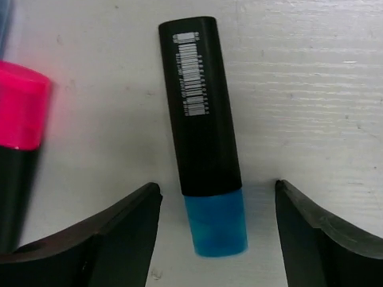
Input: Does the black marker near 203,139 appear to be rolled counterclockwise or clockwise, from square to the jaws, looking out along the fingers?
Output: counterclockwise
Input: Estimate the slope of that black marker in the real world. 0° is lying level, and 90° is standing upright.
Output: 4 degrees
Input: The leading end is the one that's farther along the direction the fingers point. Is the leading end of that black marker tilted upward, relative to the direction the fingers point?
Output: yes
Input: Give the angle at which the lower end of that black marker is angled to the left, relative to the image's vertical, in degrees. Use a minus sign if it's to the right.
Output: -9
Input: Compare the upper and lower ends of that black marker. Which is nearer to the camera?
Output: the upper end
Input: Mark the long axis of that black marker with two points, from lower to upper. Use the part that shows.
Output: 222,256 and 184,19
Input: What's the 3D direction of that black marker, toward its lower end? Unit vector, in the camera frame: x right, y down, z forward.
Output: x=0.16, y=0.97, z=0.18
